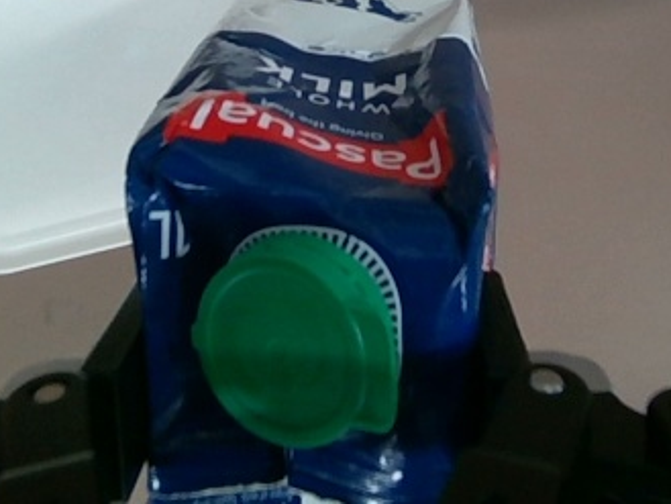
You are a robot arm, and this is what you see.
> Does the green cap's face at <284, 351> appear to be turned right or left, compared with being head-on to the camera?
left
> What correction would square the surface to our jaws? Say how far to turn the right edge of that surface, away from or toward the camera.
turn it 8° away from the camera
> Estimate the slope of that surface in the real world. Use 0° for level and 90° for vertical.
21°
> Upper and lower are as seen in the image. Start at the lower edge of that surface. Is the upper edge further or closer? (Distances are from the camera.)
closer
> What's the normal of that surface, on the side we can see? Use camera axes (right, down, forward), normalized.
[-0.17, 0.31, -0.94]
